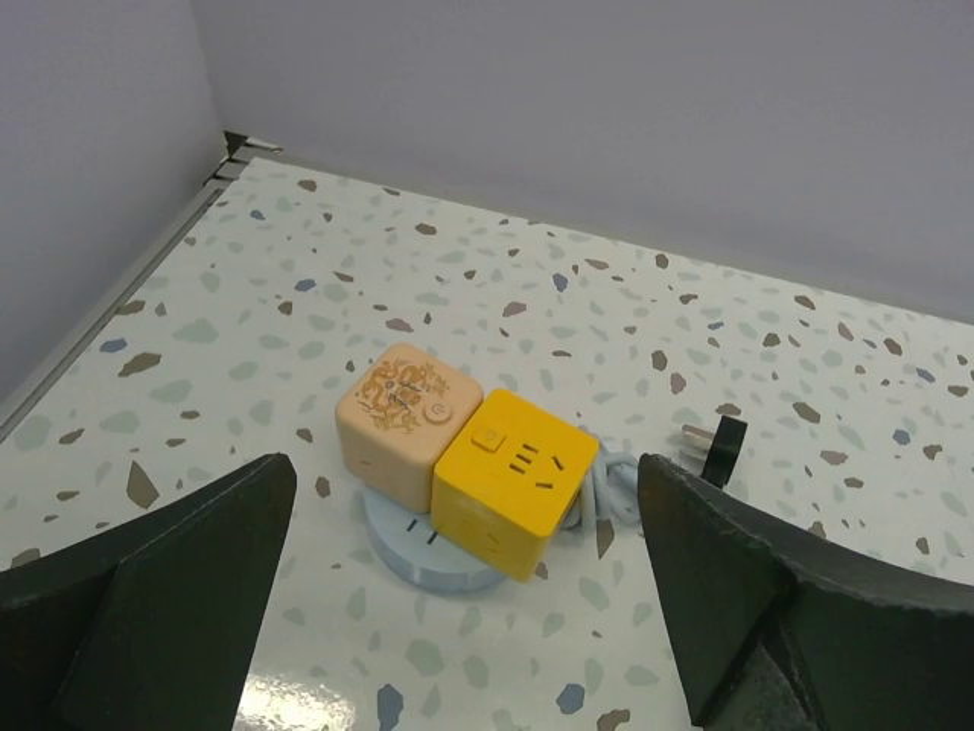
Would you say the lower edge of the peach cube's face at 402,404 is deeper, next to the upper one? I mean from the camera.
No.
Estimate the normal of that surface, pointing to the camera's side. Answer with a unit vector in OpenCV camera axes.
[0.09, -0.60, -0.79]
